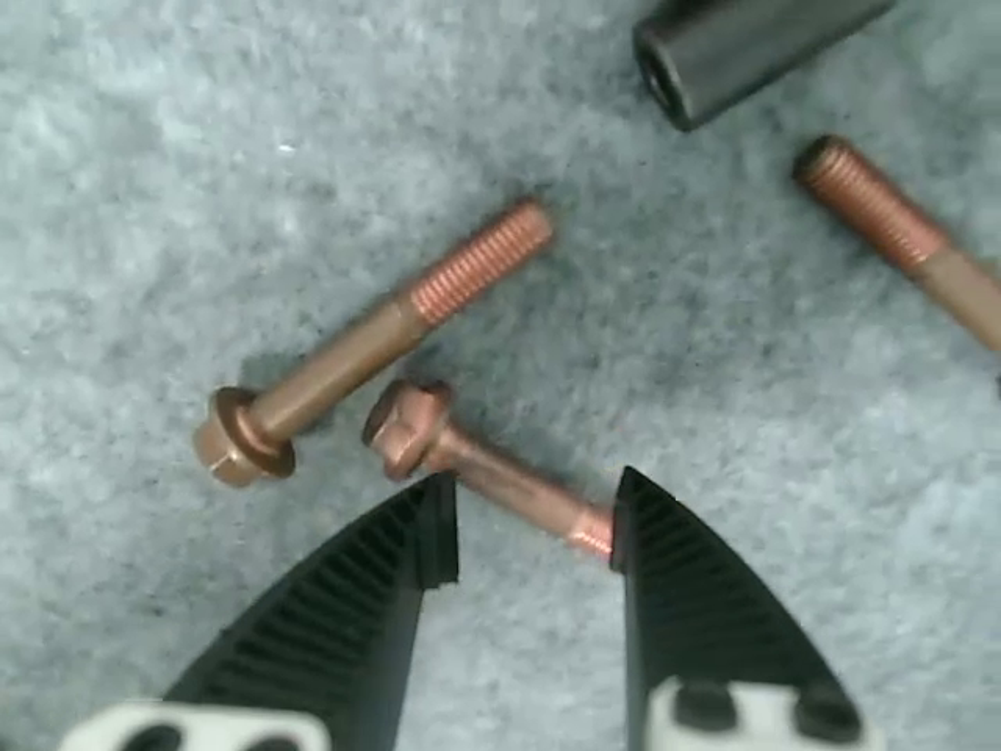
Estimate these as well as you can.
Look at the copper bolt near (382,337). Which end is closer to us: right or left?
the right end
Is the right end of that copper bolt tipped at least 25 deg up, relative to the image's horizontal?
yes
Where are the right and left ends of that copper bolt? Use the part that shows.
(545,212) and (208,468)
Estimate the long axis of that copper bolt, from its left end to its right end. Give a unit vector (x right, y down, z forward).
[0.80, -0.58, -0.17]
